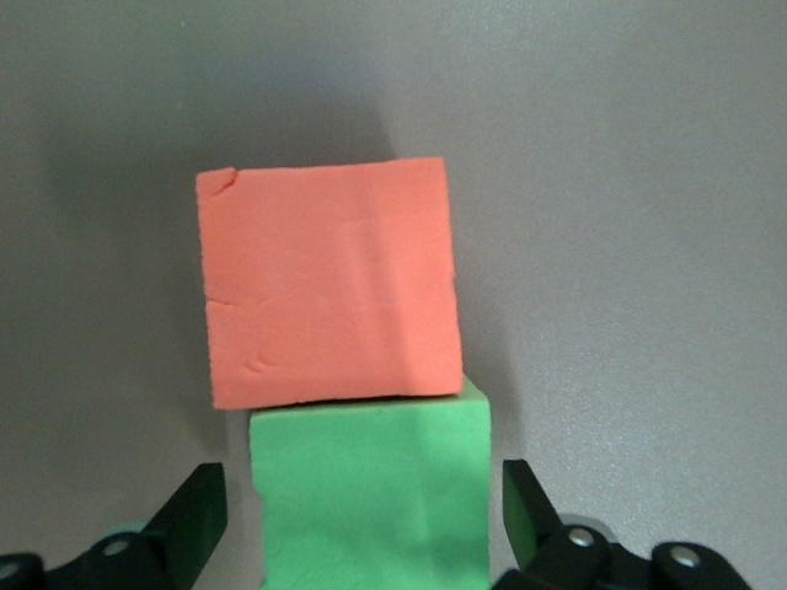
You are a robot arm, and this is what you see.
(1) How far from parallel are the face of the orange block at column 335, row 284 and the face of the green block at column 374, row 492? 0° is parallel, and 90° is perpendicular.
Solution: 2°
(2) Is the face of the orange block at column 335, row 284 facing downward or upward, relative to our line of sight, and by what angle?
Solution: up by 4°
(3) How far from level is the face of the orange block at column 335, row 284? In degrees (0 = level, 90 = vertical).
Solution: 6°
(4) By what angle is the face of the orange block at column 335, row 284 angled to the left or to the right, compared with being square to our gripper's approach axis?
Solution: right by 1°
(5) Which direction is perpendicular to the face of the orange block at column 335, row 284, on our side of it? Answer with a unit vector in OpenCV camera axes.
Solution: [0.02, -0.05, -1.00]
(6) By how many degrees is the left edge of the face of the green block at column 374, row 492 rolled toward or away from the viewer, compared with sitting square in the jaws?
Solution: 0°
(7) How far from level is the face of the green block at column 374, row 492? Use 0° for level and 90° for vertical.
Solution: 5°
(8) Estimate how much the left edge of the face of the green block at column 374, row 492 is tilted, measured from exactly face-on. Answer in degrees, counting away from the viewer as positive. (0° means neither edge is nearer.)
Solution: 2
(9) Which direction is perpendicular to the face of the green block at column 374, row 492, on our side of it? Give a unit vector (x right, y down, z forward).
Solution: [0.00, -0.03, -1.00]
